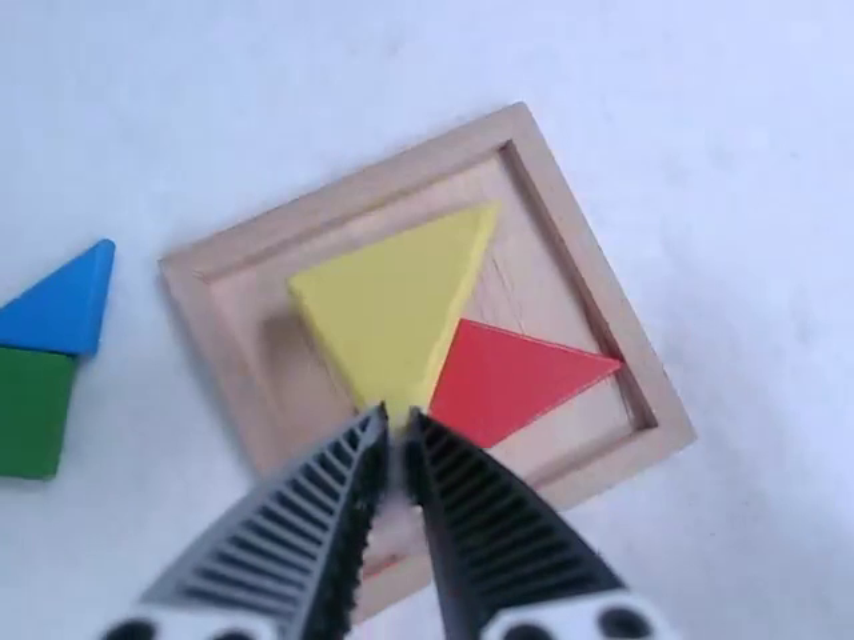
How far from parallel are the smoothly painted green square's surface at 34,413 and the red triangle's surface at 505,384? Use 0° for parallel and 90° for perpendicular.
3 degrees
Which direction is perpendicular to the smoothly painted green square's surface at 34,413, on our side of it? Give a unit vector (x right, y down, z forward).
(0.09, -0.08, -0.99)
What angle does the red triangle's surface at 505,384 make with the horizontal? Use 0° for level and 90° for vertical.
3 degrees
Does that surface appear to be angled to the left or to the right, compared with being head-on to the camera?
Right
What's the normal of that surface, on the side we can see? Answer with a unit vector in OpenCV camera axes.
(0.10, -0.14, -0.98)
